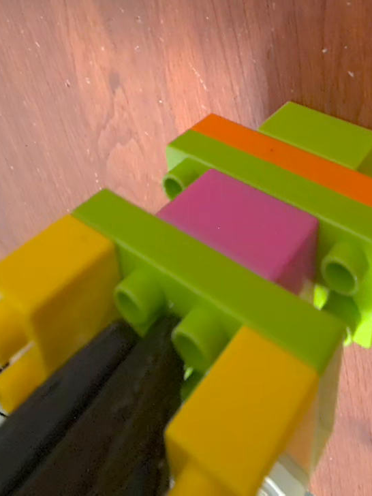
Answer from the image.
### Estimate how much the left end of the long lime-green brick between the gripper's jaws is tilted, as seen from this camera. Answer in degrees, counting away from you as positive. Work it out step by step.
Ends: left <80, 200>; right <336, 357>
Axis, right to left (right, down, forward): (-0.77, -0.44, 0.47)
Result: 26

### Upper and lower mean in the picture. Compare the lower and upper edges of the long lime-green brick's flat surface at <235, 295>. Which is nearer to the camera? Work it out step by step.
Normal (right, down, forward): (-0.08, -0.64, -0.76)
Result: Lower

